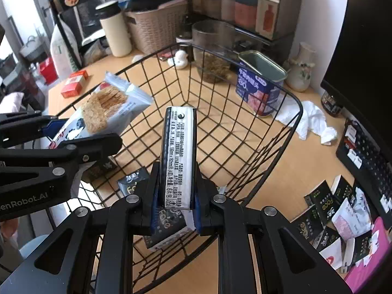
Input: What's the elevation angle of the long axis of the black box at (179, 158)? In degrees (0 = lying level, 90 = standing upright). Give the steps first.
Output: Ends: upper (181, 106); lower (176, 209)
Axis, lower to upper (right, down, forward): (0.01, -0.97, 0.23)
Up: (0.00, -0.49, -0.87)
Result: 16 deg
